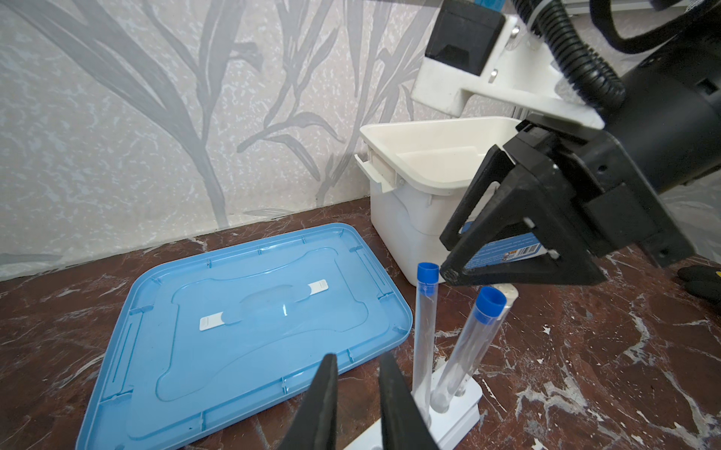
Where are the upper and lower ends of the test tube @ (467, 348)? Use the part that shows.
(498, 289) and (435, 410)
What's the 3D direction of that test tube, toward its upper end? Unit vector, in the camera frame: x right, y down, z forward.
(0.08, -0.82, -0.57)
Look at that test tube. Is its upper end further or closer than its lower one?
Closer.
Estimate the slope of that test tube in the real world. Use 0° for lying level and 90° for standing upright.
88°.
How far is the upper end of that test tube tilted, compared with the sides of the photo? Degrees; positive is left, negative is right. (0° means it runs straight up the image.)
-28
